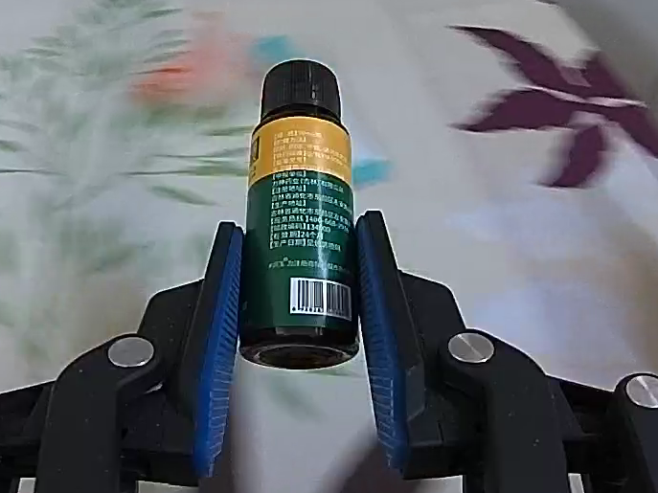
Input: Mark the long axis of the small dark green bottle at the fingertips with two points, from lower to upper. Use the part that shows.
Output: column 299, row 369 and column 300, row 60
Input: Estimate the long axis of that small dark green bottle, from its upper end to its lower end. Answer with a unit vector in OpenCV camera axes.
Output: x=0.02, y=0.89, z=-0.45
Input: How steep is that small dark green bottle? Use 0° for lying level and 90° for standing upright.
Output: 9 degrees
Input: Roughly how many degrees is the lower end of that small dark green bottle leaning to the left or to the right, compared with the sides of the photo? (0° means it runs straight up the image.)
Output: 0 degrees
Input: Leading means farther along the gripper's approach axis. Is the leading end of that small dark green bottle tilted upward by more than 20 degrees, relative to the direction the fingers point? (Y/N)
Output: Y
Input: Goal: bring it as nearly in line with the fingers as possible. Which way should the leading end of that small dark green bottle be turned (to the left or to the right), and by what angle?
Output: turn it to the left by 1 degree
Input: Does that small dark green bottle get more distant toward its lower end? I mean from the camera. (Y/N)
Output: N
